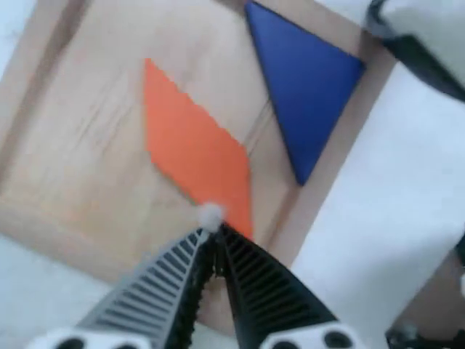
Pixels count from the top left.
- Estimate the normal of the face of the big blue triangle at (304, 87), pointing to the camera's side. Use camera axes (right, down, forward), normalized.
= (0.01, 0.09, -1.00)
